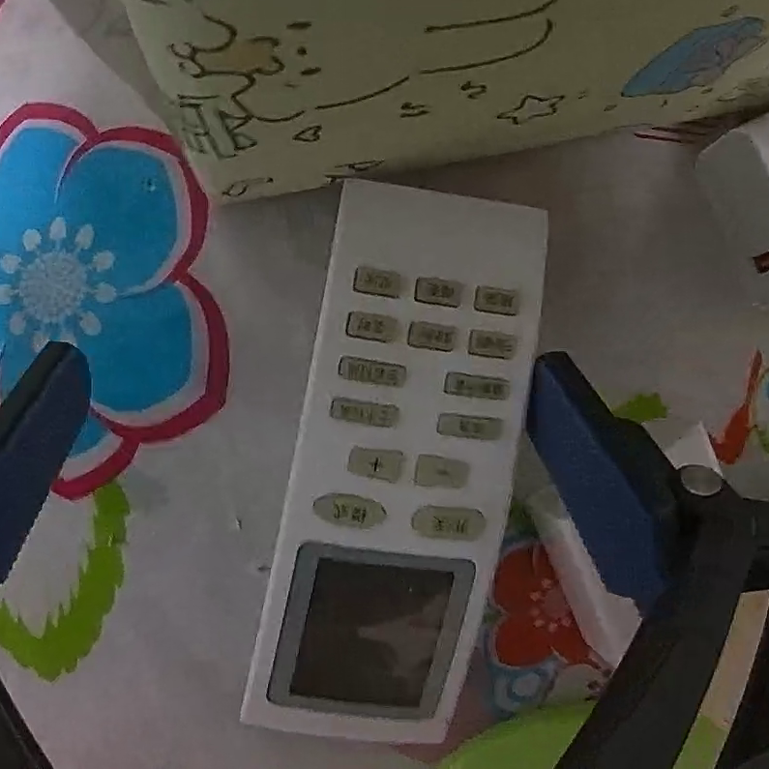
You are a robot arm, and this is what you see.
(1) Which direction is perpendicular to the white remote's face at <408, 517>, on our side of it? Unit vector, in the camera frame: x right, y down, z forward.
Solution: x=0.10, y=0.02, z=-0.99
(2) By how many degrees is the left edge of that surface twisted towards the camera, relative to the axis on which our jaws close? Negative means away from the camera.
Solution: -3
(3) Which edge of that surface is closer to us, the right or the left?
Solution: Left
